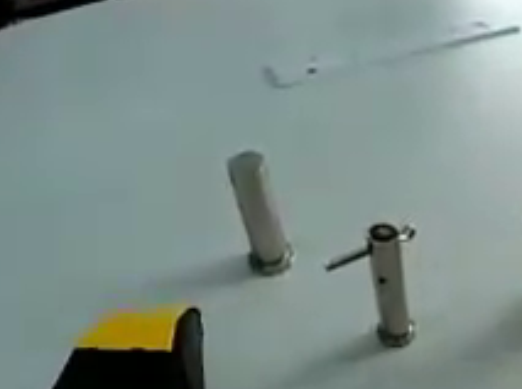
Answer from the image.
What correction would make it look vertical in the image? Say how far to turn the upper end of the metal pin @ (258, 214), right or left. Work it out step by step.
Ends: upper (243, 153); lower (277, 273)
Result: Turn it right by 16 degrees.
